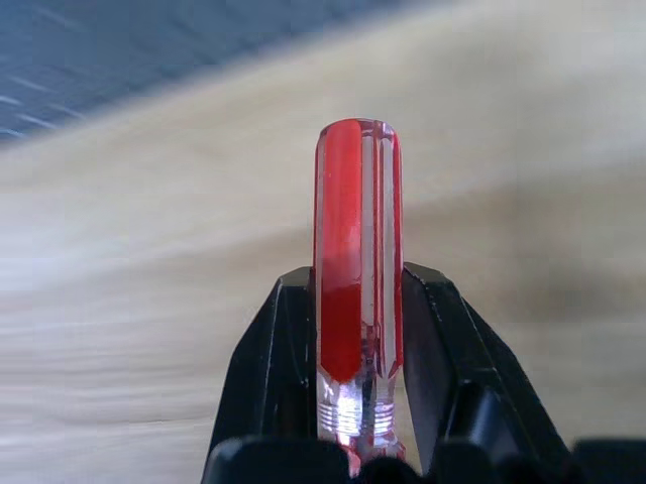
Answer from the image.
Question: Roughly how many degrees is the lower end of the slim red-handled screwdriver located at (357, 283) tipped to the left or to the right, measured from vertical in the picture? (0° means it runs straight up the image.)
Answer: 0 degrees.

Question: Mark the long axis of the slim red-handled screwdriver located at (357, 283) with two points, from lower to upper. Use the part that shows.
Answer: (357, 460) and (356, 118)

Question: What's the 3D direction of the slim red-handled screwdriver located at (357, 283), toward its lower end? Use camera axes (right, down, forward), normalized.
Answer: x=-0.01, y=0.98, z=-0.18

